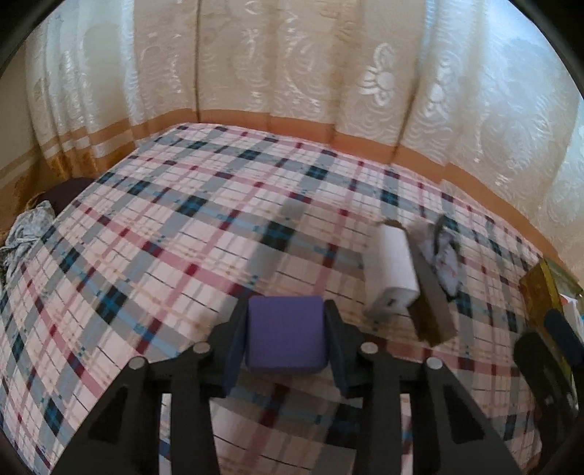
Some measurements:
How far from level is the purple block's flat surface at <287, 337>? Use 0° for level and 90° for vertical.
10 deg
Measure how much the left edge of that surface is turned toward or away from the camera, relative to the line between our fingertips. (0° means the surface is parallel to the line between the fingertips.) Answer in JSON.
{"direction": "away", "degrees": 2}
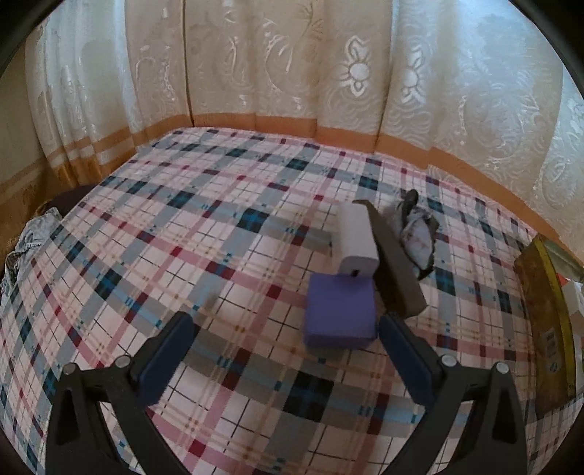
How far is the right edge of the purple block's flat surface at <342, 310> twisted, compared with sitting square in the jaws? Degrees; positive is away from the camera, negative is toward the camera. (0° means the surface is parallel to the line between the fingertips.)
-2
